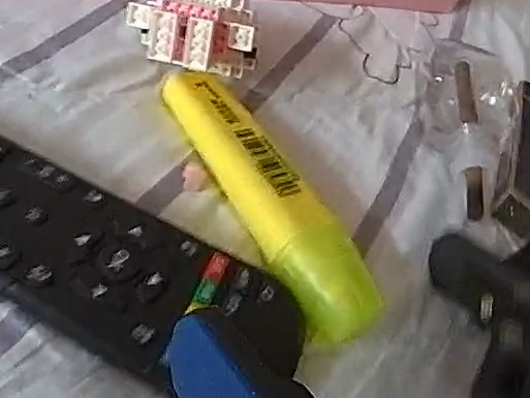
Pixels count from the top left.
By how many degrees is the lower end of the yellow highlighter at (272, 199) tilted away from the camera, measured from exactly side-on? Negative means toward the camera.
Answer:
-27
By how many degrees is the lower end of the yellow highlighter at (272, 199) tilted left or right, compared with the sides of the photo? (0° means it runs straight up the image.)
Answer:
35 degrees right
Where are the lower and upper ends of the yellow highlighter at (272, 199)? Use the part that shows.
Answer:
(362, 336) and (171, 68)
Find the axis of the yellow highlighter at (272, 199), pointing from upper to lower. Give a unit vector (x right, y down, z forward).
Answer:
x=0.55, y=0.72, z=-0.43
